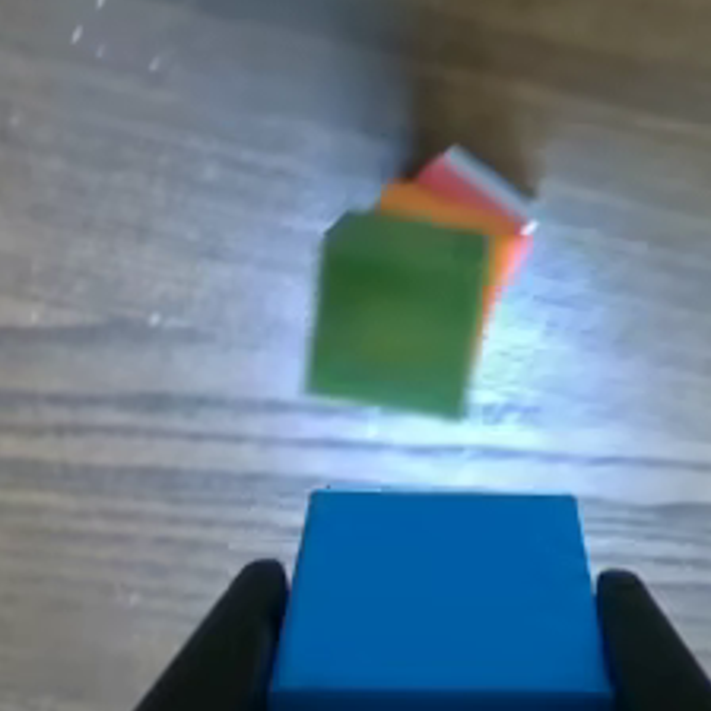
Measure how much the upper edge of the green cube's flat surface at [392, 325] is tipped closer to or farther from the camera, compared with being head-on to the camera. closer to the camera by 13°
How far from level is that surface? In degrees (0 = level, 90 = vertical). 3°
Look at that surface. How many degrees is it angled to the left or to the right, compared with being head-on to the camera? to the left by 5°
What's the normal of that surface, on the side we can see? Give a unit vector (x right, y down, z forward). [-0.11, 0.25, -0.96]
